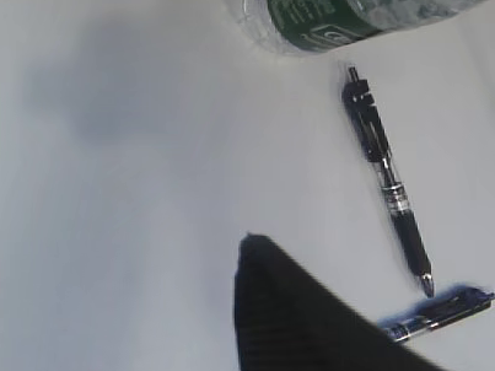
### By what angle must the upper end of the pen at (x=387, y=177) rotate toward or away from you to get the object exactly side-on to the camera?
turn it away from me by 17°

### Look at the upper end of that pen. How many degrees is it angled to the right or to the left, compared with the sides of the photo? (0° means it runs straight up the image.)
left by 21°

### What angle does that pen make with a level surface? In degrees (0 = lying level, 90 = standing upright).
1°

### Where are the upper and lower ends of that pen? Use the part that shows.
(x=346, y=68) and (x=432, y=296)

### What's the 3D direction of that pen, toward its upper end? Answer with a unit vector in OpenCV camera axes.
(-0.33, -0.91, -0.24)

